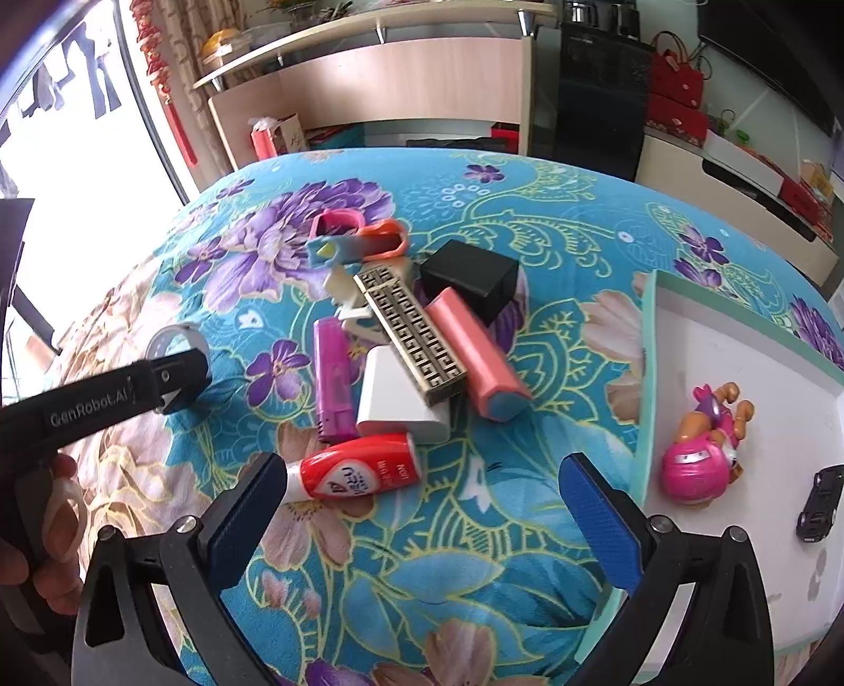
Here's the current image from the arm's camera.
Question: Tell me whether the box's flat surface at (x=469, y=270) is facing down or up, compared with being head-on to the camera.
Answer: up

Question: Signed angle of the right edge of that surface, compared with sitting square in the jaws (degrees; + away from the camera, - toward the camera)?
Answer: -10

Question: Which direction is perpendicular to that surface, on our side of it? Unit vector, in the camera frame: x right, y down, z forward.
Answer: (-0.16, -0.60, -0.78)

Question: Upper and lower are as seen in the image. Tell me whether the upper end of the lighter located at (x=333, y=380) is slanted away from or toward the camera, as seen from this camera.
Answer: away from the camera

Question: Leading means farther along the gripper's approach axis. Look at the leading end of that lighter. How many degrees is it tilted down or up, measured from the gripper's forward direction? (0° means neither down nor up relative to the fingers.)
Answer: 39° up

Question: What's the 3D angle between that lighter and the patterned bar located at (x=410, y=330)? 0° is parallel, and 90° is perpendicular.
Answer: 15°

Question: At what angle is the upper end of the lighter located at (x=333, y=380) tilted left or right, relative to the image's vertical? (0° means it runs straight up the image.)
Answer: 5° left

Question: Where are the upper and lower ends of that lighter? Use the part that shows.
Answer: (x=329, y=317) and (x=339, y=442)

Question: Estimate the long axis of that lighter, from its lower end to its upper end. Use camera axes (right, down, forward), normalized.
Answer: (-0.22, -0.75, 0.62)

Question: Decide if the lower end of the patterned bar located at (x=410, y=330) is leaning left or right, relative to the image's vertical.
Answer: right

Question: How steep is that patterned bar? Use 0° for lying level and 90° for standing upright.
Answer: 3°

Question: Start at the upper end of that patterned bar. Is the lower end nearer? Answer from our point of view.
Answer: yes

